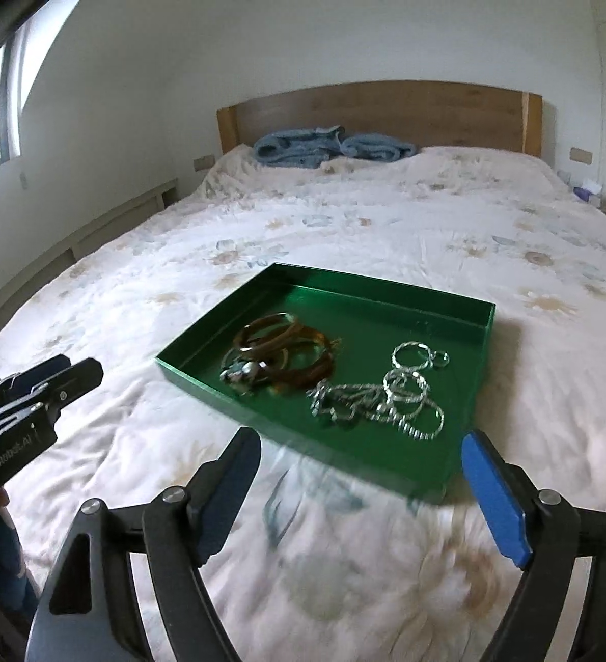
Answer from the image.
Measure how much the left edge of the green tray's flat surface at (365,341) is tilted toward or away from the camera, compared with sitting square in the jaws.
away from the camera by 3°

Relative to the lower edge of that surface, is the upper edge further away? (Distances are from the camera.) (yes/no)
yes

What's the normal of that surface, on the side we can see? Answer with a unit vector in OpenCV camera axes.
(-0.16, -0.80, -0.58)

